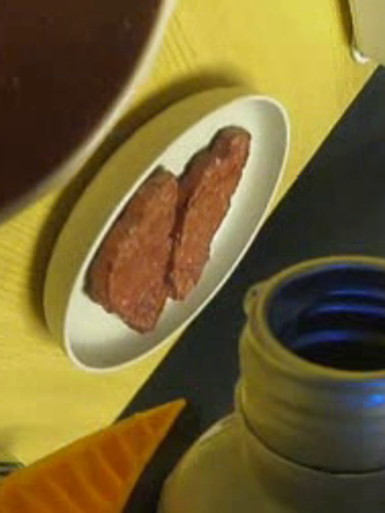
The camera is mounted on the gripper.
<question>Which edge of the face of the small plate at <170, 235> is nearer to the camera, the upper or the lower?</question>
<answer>upper</answer>
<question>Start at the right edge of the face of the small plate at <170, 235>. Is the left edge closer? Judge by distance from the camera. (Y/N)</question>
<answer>Y</answer>
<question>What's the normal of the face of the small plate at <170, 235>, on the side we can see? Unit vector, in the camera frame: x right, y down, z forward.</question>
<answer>[0.79, 0.47, -0.39]</answer>
